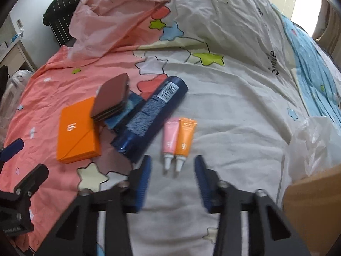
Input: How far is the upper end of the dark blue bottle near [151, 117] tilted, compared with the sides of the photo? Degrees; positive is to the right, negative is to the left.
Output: 38
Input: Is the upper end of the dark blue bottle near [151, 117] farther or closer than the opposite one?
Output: Farther
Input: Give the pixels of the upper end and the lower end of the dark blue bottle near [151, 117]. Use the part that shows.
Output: [182, 80] and [123, 155]
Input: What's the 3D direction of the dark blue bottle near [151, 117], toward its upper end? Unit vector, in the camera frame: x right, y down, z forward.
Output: (0.55, -0.78, 0.31)
